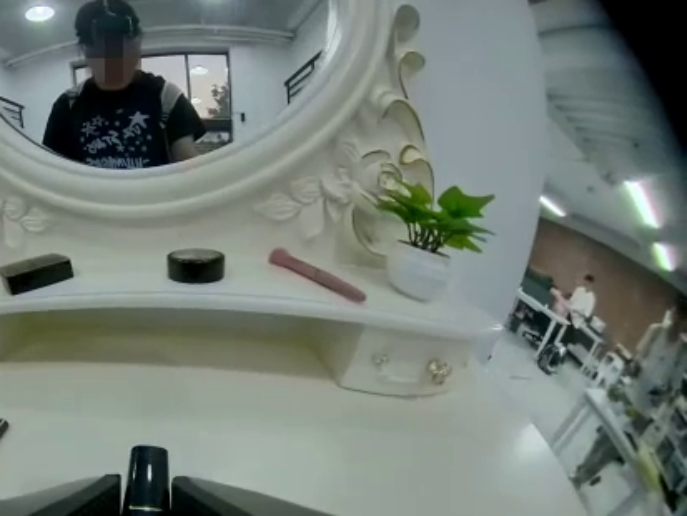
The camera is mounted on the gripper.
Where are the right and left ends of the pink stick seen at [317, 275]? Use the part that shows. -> [365, 299] and [270, 254]
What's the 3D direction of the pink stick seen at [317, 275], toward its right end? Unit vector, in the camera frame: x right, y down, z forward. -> x=0.74, y=0.29, z=-0.61
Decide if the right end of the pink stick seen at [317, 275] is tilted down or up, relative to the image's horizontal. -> Down.
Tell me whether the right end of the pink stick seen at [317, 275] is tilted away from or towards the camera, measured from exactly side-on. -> Towards.
